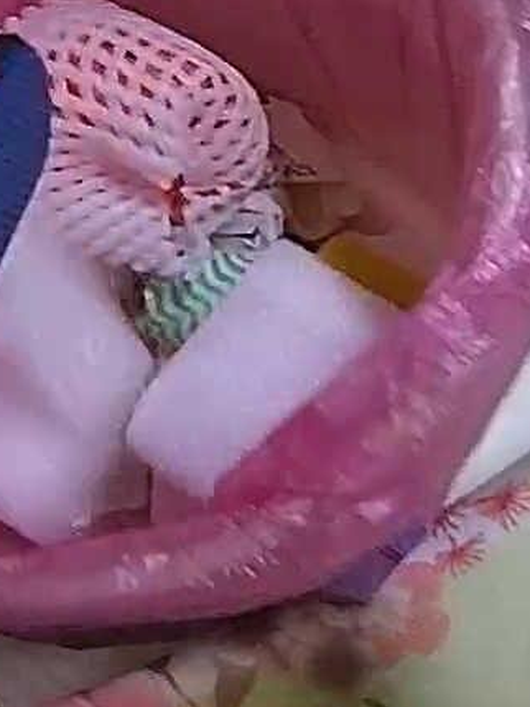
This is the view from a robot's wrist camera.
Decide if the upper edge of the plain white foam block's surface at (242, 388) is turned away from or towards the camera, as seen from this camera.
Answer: Away from the camera
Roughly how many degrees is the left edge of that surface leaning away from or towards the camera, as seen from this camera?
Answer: Away from the camera by 22°
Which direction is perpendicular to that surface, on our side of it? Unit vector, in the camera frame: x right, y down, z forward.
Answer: (-0.35, -0.24, -0.91)
